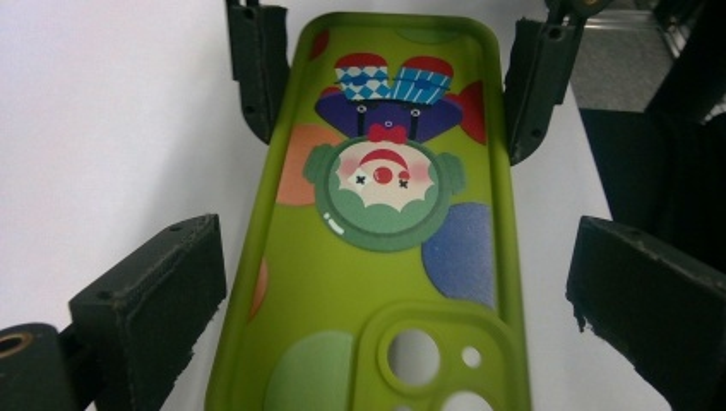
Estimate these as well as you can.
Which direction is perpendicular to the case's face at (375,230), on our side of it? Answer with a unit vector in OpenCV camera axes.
[-0.02, -0.43, -0.90]
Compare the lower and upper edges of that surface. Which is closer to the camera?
lower
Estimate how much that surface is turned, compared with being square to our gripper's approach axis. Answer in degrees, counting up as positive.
44
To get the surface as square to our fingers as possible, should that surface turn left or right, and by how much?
turn it 2 deg right
